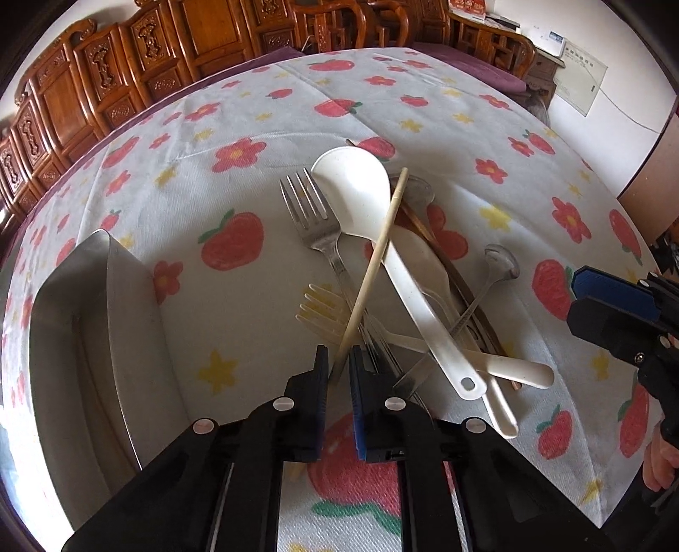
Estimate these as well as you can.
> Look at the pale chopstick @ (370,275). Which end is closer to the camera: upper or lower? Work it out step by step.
Ends: upper (406,167); lower (330,383)
Axis, lower to upper (right, down, forward): (0.35, -0.92, 0.18)
Result: Lower
